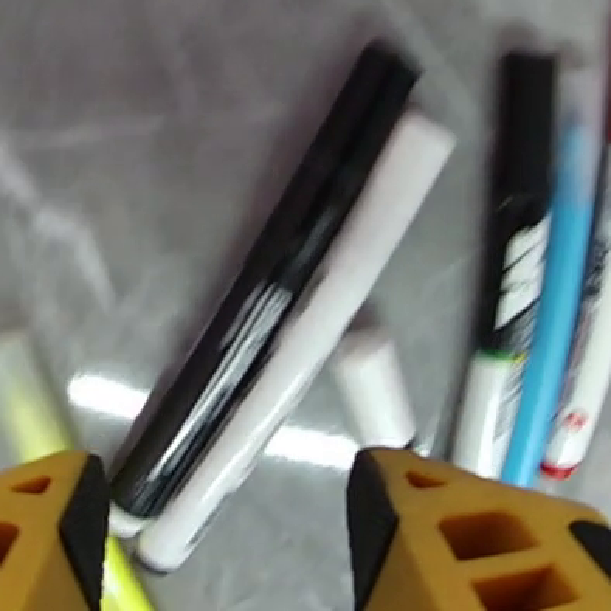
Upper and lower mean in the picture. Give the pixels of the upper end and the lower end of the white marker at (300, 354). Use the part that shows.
(438, 124) and (148, 567)
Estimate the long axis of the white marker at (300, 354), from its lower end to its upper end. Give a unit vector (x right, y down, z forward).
(0.52, -0.84, -0.17)
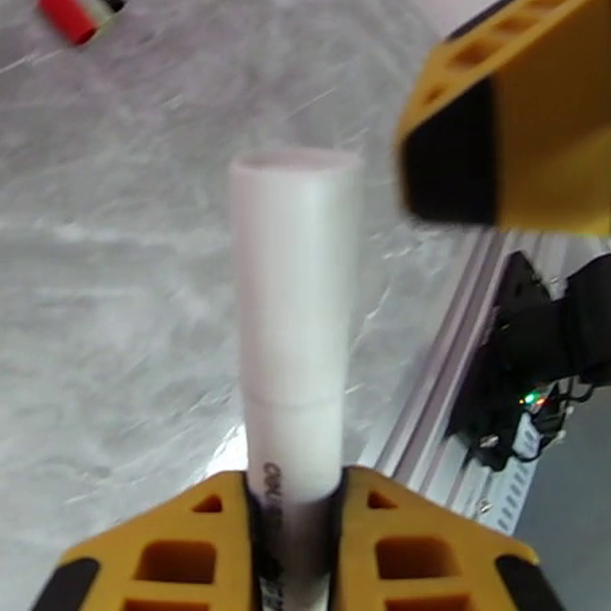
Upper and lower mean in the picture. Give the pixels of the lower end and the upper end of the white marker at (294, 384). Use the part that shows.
(291, 610) and (297, 148)
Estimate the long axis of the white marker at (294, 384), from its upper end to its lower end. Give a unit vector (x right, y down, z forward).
(-0.02, 0.90, 0.43)
